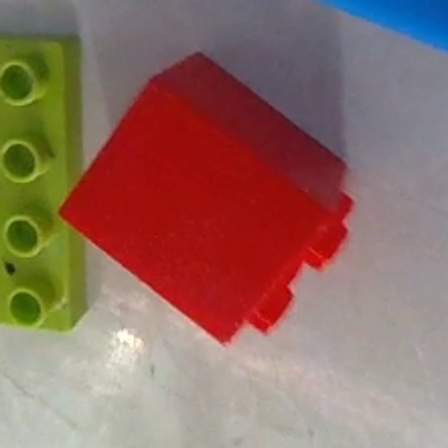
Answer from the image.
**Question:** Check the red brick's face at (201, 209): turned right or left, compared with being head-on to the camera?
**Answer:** Left

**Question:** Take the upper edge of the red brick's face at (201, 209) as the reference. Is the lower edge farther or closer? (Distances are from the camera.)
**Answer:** Farther

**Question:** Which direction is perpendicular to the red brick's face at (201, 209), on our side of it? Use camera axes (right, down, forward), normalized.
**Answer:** x=-0.21, y=0.32, z=-0.92

